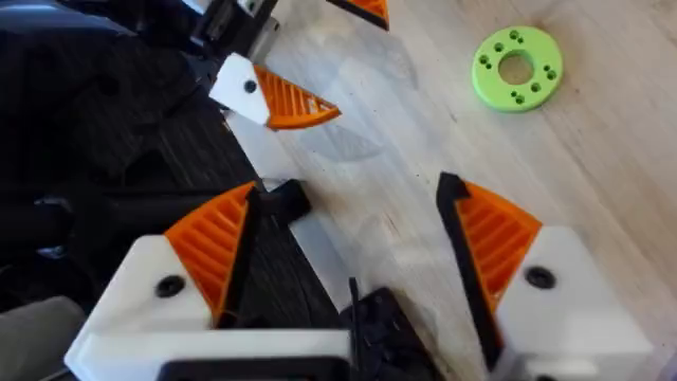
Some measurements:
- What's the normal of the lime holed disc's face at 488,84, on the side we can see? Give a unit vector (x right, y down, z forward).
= (-0.27, -0.01, -0.96)
